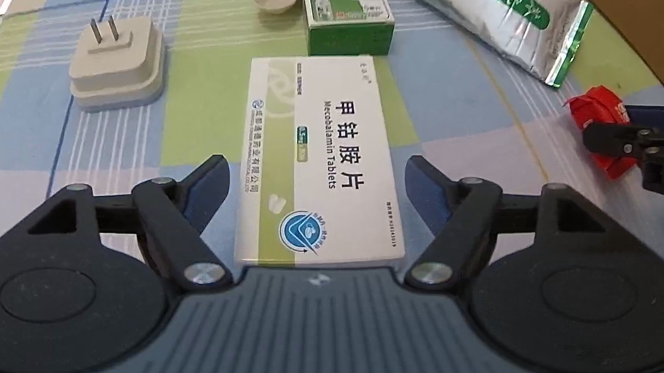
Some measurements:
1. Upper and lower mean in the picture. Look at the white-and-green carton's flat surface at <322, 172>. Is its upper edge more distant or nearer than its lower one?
More distant.
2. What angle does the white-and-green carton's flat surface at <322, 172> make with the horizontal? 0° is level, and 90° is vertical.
4°.
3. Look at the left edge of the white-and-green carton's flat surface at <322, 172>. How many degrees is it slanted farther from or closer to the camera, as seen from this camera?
Farther by 1°.
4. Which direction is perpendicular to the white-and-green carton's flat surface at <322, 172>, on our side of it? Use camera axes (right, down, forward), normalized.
(0.01, -0.48, -0.88)
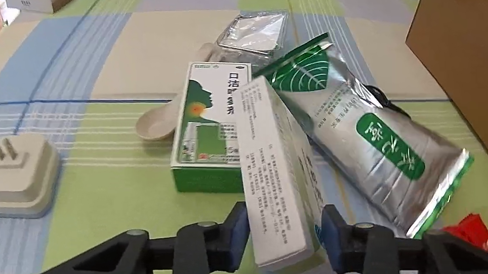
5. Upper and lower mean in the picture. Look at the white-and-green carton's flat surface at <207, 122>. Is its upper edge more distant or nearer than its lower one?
More distant.
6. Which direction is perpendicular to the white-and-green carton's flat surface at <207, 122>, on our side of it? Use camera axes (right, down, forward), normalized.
(0.04, -0.66, -0.75)
